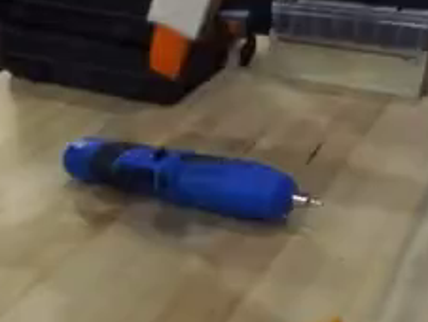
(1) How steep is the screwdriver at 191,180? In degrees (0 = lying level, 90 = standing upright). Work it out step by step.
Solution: Ends: right 318,206; left 63,153
Axis, left to right (right, down, forward): [0.92, 0.18, -0.36]
Up: [0.03, -0.91, -0.42]
Result: 1 degree.
